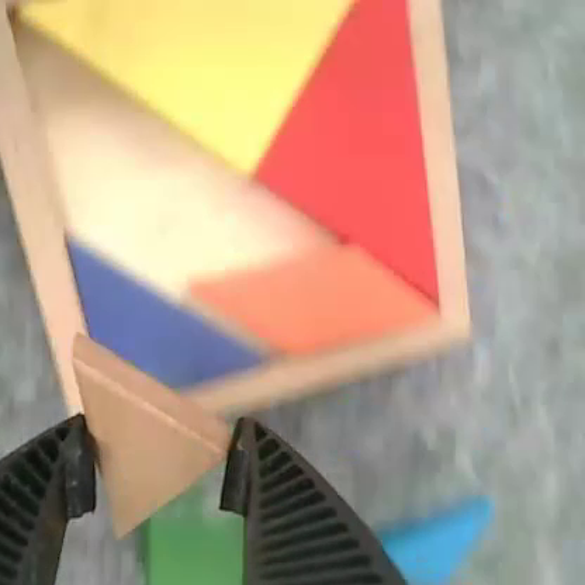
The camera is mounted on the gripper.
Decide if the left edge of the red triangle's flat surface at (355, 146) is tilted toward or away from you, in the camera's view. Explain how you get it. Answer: Normal (right, down, forward): x=0.40, y=0.14, z=-0.90
Result: Toward
